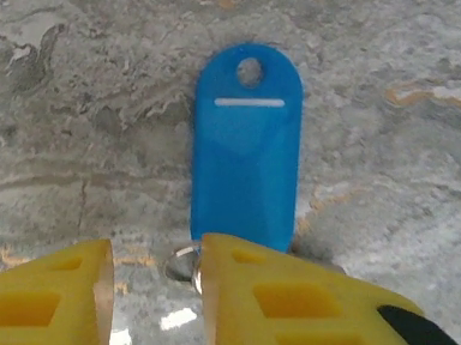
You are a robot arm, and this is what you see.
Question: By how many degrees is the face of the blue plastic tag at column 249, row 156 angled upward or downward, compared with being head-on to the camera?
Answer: down by 19 degrees

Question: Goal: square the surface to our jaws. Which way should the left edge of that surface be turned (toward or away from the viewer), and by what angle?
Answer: turn it away from the viewer by 6 degrees

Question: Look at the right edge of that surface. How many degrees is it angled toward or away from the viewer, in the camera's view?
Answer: away by 18 degrees

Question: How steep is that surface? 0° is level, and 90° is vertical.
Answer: 2 degrees

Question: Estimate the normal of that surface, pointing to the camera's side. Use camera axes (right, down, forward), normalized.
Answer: (0.25, 0.34, -0.90)

